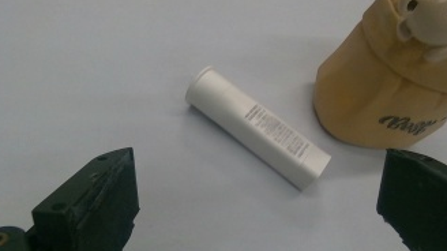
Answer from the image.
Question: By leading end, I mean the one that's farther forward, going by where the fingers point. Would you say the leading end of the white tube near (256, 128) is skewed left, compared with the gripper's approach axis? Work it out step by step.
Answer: Ends: left (194, 79); right (317, 177)
Axis, right to left (right, down, forward): [-0.77, -0.61, 0.18]
Fingers: [0.01, -0.19, 0.98]
Result: yes

